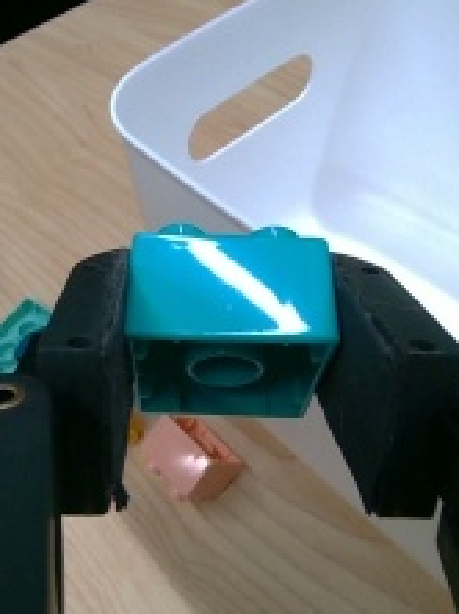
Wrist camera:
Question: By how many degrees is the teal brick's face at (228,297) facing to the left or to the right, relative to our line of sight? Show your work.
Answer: Normal (right, down, forward): x=0.00, y=-0.47, z=-0.88
Result: 0°

